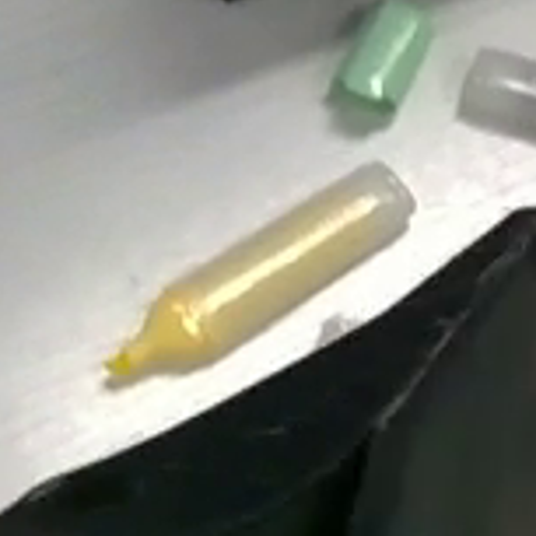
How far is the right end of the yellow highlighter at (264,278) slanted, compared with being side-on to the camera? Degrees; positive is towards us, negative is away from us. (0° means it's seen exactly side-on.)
-18

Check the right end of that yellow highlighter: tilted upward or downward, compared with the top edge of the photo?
up

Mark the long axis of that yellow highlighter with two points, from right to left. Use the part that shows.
(406,186) and (111,378)

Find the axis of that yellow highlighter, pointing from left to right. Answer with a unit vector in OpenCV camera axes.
(0.79, -0.53, 0.31)

